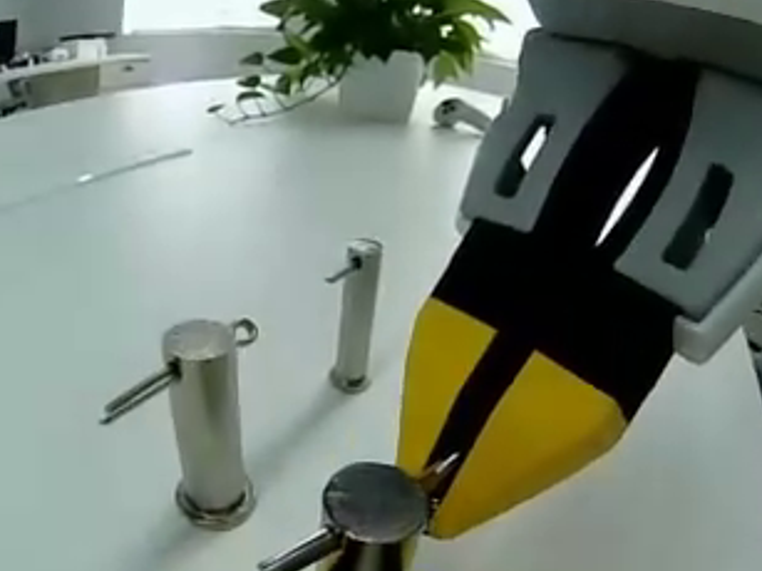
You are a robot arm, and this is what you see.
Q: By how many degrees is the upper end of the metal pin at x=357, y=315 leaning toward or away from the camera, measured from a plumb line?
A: 1° toward
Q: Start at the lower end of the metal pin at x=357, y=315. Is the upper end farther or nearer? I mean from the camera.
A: nearer
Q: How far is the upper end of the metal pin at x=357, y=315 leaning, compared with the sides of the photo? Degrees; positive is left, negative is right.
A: -7
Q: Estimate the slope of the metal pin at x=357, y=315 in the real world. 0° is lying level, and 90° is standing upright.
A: 89°
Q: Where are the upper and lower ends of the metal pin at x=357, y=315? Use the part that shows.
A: x=367, y=238 and x=348, y=391
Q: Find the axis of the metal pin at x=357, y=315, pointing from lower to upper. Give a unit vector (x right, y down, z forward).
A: (0.13, -0.88, -0.46)
